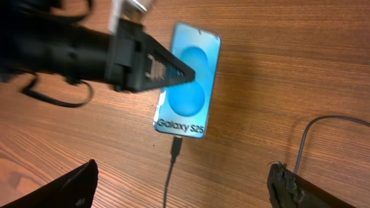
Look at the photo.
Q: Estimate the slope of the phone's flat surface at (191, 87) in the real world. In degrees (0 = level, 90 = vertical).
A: 36°.
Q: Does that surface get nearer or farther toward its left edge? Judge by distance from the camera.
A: Nearer.
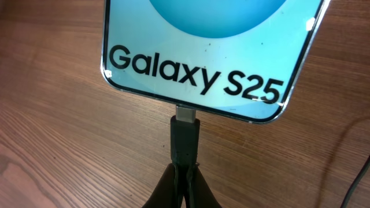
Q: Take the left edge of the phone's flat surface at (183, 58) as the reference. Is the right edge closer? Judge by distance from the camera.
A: Yes.
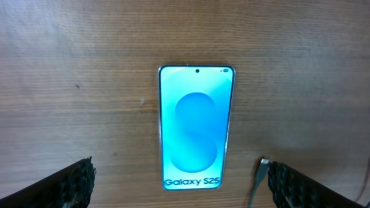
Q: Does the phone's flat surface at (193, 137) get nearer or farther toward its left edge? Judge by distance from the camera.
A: Nearer.
